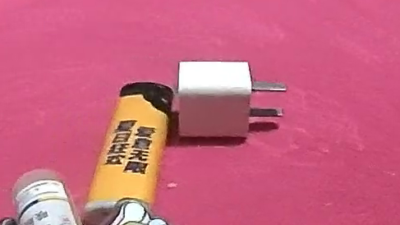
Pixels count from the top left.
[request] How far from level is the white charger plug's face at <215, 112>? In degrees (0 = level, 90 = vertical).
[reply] 89°
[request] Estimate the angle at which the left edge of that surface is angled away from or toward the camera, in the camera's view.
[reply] Toward the camera by 2°
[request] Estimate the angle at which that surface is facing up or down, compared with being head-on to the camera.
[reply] Down by 32°
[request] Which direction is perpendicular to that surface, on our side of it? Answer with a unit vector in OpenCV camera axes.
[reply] x=0.01, y=0.53, z=-0.85
